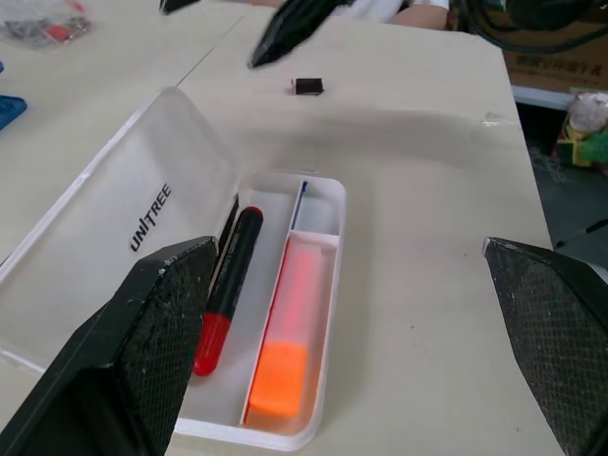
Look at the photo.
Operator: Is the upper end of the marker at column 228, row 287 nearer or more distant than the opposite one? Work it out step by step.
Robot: Ends: upper column 254, row 207; lower column 200, row 376
Axis, lower to upper (right, down, forward): x=0.15, y=-0.75, z=0.65
Result: more distant
